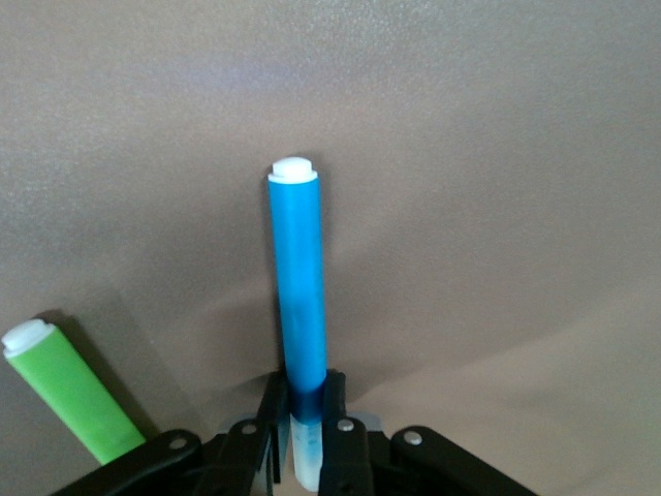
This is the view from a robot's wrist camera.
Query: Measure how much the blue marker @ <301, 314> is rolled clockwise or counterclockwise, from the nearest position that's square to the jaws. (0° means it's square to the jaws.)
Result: 0 degrees
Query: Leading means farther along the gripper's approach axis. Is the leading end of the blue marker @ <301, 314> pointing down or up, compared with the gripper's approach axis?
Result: down
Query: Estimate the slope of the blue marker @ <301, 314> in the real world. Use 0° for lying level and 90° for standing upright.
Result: 3 degrees
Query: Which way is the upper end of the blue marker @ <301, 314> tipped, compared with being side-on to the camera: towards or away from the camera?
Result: towards
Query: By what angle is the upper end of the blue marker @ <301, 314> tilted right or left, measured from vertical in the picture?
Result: 3 degrees left
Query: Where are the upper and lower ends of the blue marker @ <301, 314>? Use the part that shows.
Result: <294, 157> and <310, 491>
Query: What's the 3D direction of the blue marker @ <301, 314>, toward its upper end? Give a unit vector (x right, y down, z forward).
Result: x=-0.01, y=-0.92, z=-0.38
